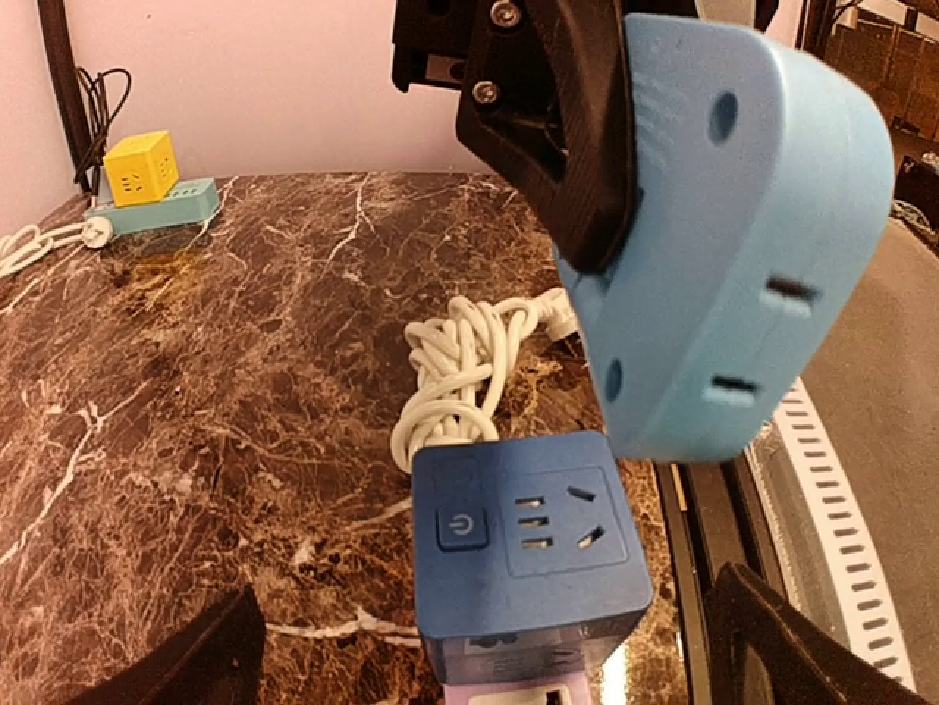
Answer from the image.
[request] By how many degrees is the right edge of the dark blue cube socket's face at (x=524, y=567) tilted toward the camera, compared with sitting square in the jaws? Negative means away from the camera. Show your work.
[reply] Normal (right, down, forward): x=0.00, y=-0.74, z=-0.67
Line between the fingertips: x=1.00, y=-0.02, z=0.01
Result: 0
